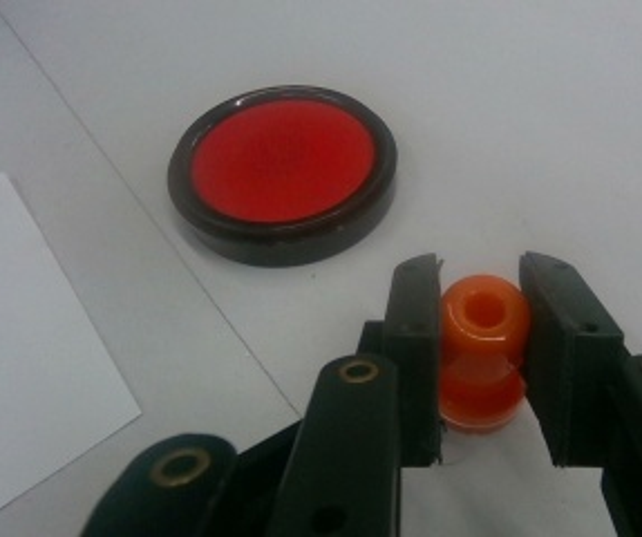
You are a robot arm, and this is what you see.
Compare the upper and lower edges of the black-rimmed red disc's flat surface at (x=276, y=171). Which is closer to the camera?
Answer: the lower edge
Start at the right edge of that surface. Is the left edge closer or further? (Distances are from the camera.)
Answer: further
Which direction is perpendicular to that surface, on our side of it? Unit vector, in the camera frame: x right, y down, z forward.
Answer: x=-0.15, y=-0.57, z=-0.81
